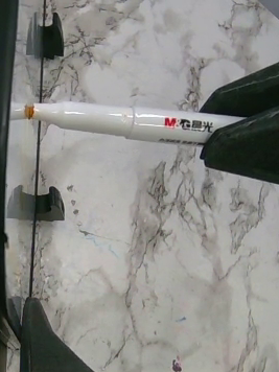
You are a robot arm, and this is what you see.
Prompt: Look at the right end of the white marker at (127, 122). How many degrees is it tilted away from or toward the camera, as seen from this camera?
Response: Away by 13°.

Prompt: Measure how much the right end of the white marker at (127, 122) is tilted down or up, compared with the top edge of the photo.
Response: Down by 6°.

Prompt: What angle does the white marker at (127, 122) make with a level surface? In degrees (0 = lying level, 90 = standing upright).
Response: 20°.

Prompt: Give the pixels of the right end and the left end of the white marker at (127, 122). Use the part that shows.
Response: (238, 134) and (25, 111)

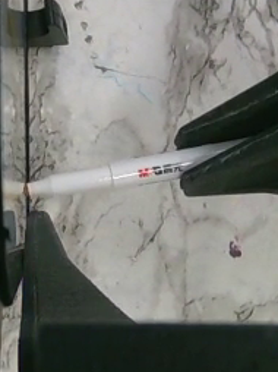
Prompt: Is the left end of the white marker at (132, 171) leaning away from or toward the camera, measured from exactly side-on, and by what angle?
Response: Toward by 6°.

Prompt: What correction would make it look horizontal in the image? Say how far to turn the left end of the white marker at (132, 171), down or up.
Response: Turn it up by 12°.

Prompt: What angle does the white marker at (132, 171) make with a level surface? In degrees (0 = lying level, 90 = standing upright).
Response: 28°.

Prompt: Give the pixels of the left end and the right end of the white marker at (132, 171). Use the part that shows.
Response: (26, 193) and (243, 147)

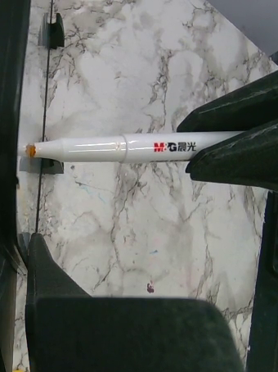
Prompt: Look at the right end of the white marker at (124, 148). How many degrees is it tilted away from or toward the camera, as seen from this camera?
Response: Away by 24°.

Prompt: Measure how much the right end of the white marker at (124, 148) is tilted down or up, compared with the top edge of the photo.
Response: Up by 3°.

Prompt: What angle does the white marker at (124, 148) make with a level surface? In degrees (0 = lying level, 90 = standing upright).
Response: 18°.

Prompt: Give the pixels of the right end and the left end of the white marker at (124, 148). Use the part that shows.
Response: (240, 143) and (24, 153)

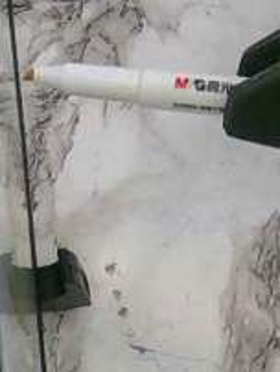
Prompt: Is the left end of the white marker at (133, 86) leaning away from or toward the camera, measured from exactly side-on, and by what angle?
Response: Away by 7°.

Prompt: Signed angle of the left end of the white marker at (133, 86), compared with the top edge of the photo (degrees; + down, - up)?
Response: -6

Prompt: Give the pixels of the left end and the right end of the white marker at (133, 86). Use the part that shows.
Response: (26, 74) and (240, 98)

